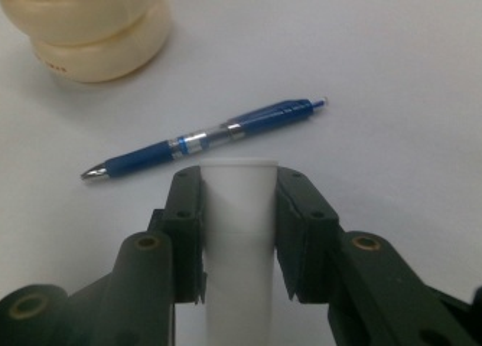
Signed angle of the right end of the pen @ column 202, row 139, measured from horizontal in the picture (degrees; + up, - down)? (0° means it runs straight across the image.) 18
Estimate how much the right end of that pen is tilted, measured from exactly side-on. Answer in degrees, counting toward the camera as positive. -5
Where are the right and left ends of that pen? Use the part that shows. column 325, row 100 and column 81, row 179
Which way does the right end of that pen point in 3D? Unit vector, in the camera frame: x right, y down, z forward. x=0.94, y=-0.31, z=0.16
